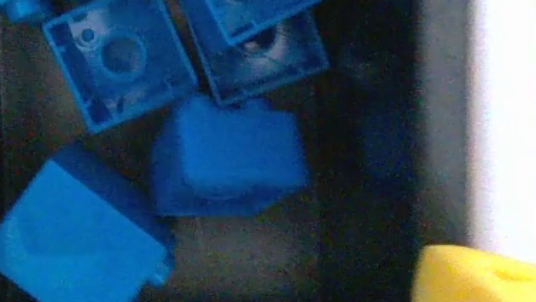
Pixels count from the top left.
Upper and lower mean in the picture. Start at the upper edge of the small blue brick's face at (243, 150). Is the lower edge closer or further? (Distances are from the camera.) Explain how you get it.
Normal (right, down, forward): (0.23, -0.39, -0.89)
Result: Closer

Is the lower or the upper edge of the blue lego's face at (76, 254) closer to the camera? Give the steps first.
Normal (right, down, forward): (0.13, 0.20, -0.97)
Result: The upper edge

